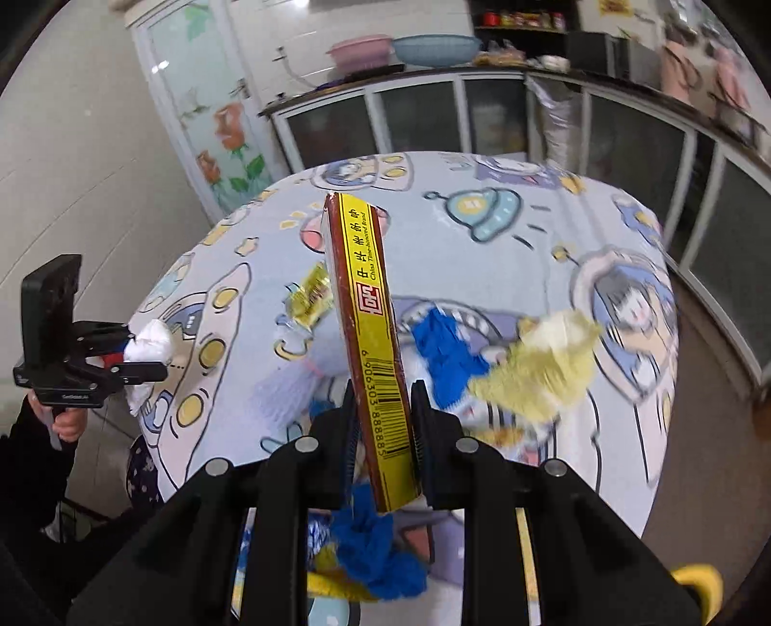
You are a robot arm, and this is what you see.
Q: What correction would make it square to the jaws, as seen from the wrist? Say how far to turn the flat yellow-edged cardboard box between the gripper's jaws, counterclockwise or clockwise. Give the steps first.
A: Ends: upper (350, 191); lower (400, 509)
Axis, lower to upper (right, down, forward): x=-0.16, y=-0.97, z=0.20
Fingers: x=0.00, y=-0.25, z=0.97
Result: turn it 10 degrees clockwise
